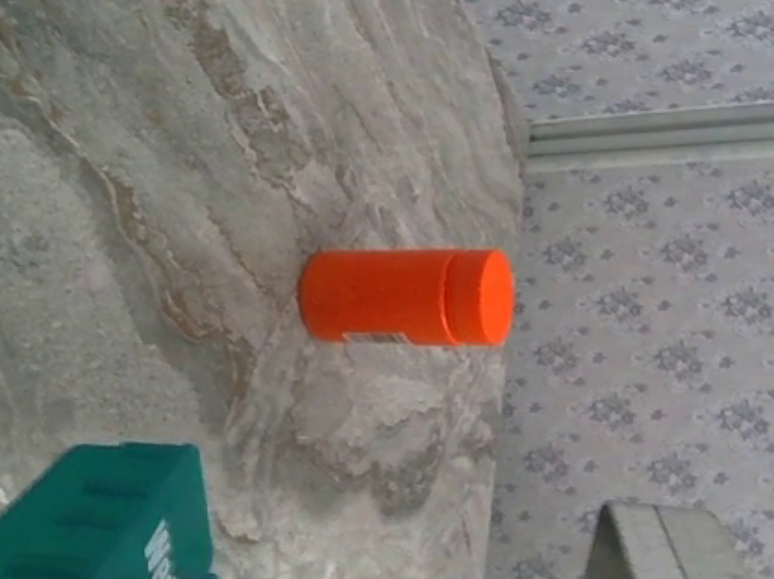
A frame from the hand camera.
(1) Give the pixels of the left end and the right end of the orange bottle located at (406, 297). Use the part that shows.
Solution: (297, 294) and (514, 300)
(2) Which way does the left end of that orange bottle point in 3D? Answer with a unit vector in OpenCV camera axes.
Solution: x=-0.88, y=-0.01, z=0.47
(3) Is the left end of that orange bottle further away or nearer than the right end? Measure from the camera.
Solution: further away
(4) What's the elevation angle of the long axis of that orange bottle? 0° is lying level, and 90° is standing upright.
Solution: 89°
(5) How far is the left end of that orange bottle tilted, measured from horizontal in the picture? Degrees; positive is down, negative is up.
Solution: -1
